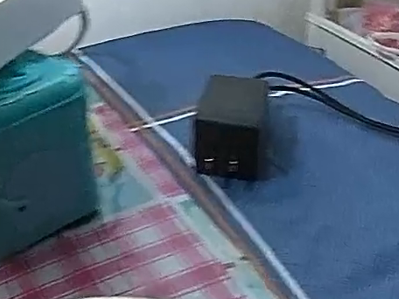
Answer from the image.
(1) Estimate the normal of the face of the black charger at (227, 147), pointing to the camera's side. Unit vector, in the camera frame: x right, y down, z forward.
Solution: [-0.16, 0.50, -0.85]
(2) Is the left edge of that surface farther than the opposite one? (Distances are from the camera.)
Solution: Yes.
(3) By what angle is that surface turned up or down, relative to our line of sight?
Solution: 30 degrees down.
